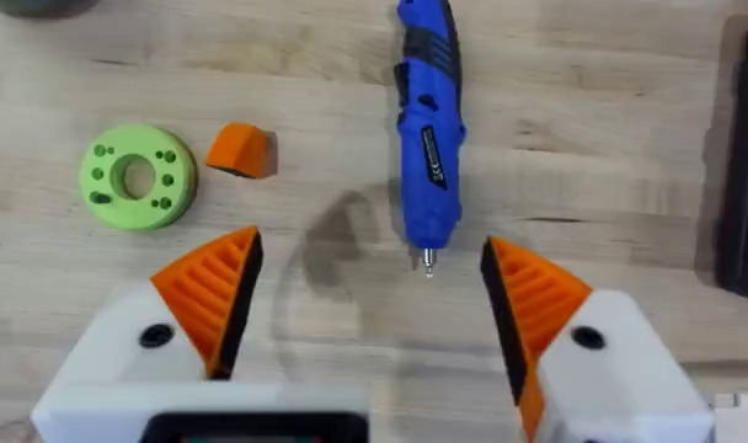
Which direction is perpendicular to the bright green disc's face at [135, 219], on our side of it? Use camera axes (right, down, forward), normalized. [0.03, 0.01, -1.00]
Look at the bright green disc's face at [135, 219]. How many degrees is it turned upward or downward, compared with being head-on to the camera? 0 degrees.
